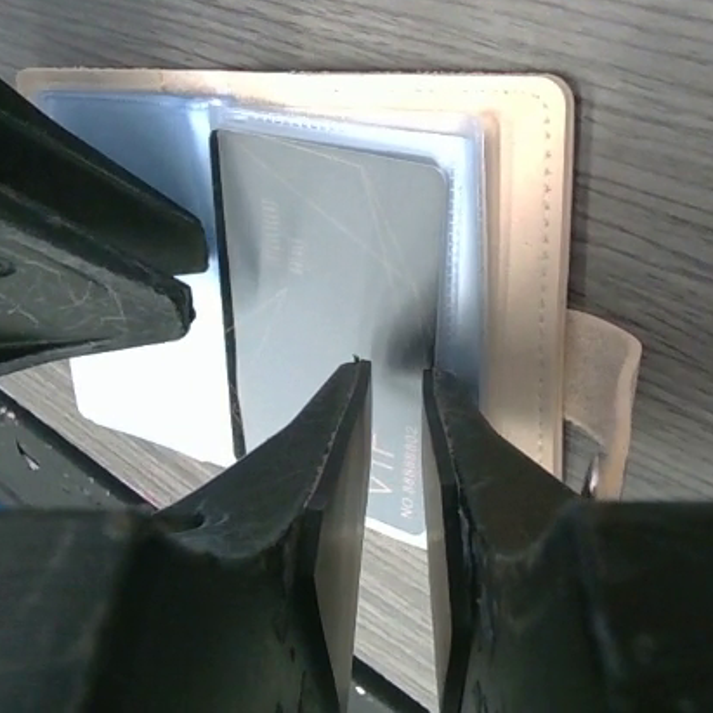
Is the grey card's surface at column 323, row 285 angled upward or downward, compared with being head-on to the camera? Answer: downward
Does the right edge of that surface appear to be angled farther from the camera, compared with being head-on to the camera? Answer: no
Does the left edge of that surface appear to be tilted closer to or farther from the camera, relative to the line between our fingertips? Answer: farther from the camera
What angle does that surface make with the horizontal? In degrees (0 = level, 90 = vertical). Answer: 2°
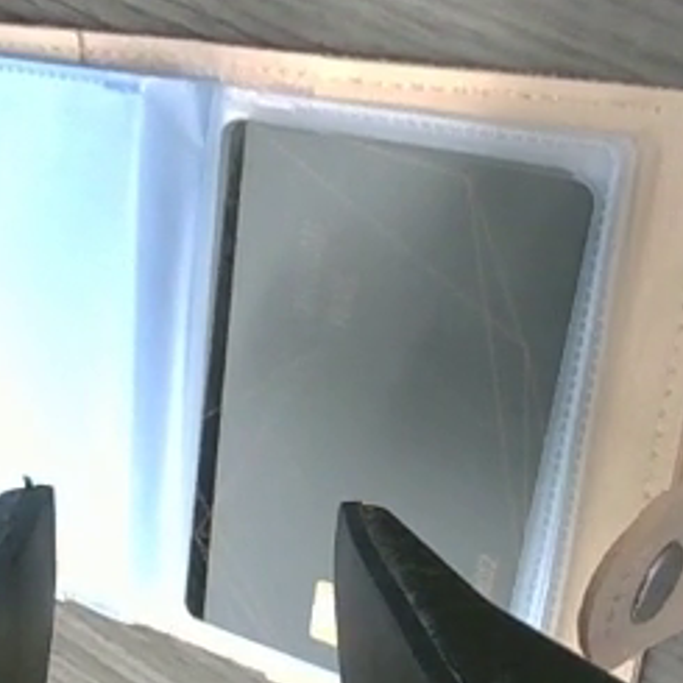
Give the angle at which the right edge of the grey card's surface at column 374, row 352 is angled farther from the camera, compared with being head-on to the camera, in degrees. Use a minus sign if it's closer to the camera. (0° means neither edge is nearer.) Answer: -21
